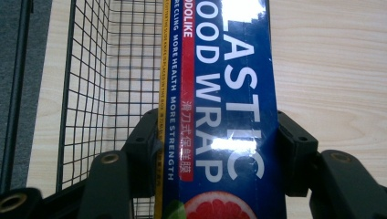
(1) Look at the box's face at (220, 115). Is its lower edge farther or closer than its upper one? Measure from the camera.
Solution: Closer
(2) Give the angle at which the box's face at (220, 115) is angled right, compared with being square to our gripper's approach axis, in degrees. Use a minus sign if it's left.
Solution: 8
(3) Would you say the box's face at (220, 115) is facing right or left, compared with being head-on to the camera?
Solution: Right
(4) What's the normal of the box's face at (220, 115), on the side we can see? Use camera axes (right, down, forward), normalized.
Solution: x=0.11, y=-0.24, z=-0.96
